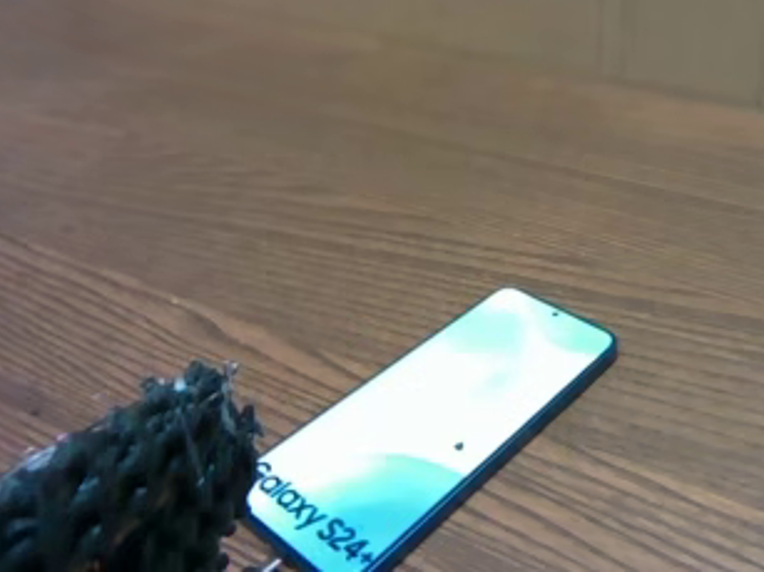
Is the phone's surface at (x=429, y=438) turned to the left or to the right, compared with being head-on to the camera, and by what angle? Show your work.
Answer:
Normal (right, down, forward): (-0.14, -0.81, -0.57)
Result: Left by 10°.
